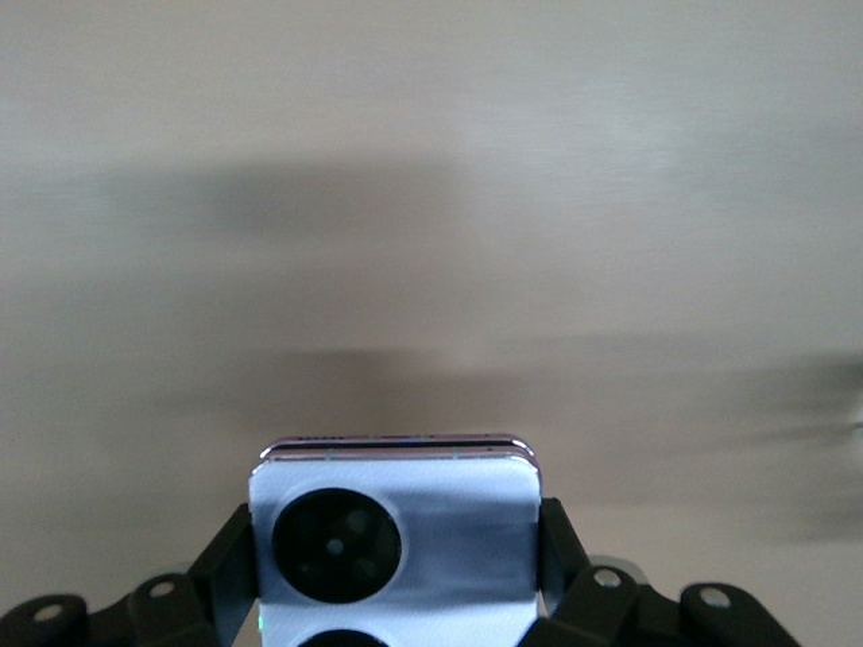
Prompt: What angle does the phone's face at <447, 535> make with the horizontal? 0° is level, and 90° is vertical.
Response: 9 deg

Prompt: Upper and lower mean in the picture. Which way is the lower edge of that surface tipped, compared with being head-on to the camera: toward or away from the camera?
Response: away from the camera

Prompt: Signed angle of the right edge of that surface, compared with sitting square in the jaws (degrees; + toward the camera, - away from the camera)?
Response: 1

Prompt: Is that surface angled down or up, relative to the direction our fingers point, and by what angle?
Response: 1 deg down

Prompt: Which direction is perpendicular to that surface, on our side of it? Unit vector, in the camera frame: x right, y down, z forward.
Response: (-0.01, 0.12, -0.99)

